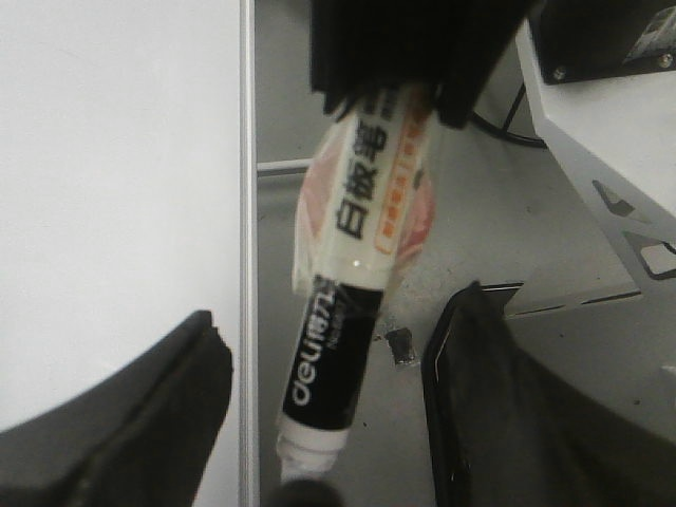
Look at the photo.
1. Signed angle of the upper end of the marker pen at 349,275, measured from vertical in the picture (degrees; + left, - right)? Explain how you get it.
Ends: upper 400,79; lower 295,484
Result: -14
